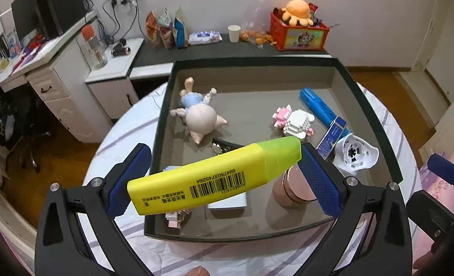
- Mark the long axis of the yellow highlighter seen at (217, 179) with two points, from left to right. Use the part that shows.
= (130, 200) and (301, 143)
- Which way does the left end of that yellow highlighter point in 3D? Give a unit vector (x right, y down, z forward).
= (-0.93, 0.31, -0.21)
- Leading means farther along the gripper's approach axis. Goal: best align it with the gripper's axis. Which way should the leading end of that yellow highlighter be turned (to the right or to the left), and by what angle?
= turn it left by 72 degrees
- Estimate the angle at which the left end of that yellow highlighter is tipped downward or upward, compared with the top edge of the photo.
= down by 18 degrees
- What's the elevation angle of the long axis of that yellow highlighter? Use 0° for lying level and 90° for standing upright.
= 2 degrees
